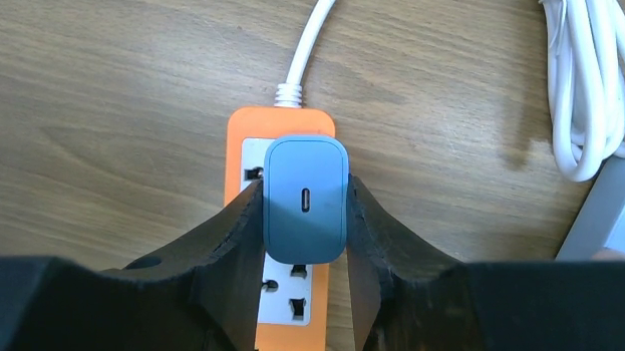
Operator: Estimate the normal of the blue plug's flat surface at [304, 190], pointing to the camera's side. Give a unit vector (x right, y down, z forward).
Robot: [0.02, 0.11, -0.99]
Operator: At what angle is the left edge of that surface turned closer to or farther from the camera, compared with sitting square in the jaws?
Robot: 3° closer to the camera.
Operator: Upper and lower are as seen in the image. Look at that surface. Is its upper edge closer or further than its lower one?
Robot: Closer.
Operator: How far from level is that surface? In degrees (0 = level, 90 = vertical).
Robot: 6°.
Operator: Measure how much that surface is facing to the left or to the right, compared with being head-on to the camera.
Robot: 0°.
